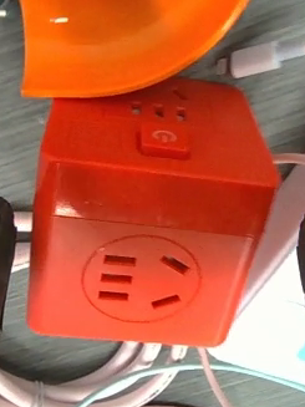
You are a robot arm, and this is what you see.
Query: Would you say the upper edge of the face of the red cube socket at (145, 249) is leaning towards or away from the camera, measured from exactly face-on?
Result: towards
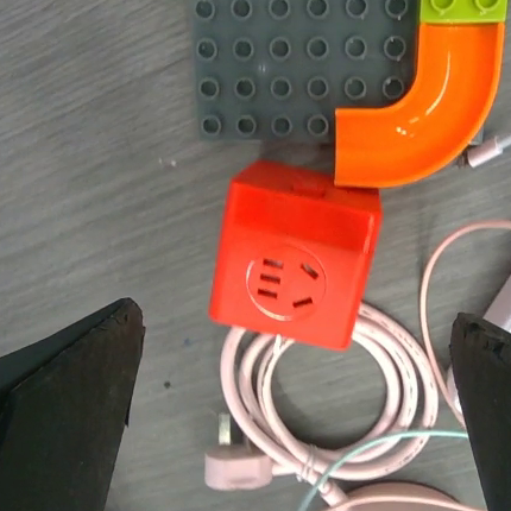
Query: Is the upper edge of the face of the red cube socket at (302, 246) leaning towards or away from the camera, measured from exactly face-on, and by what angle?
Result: 17° towards
